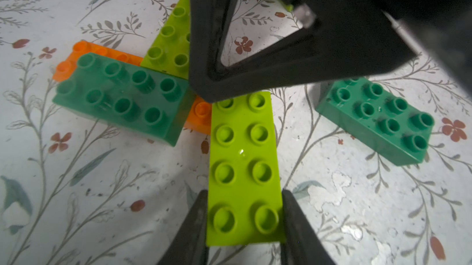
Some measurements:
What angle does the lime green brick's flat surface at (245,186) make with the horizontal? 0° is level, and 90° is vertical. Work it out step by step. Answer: Normal (right, down, forward): x=-0.05, y=-0.33, z=-0.94
Up: x=-0.04, y=-0.22, z=-0.97
Result: 6 deg
